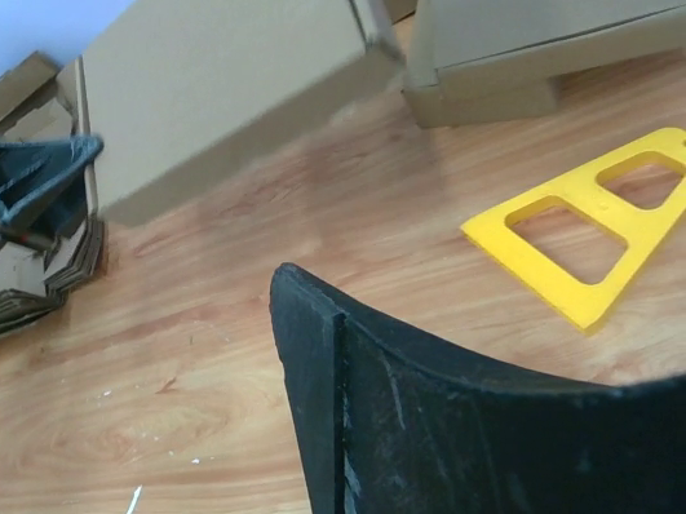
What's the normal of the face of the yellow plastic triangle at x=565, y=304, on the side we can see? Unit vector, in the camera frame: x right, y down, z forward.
(-0.38, -0.41, -0.83)
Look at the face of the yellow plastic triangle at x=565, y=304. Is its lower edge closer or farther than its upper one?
Closer.
